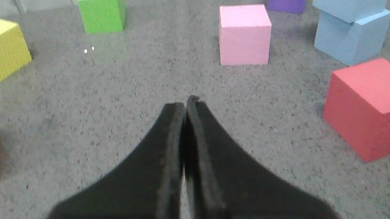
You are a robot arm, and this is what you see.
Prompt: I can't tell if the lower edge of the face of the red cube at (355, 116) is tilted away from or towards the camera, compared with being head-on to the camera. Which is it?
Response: away from the camera

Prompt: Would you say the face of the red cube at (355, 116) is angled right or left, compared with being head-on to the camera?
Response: left

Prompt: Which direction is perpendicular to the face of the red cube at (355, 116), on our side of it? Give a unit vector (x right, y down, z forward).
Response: [-0.94, 0.26, -0.21]

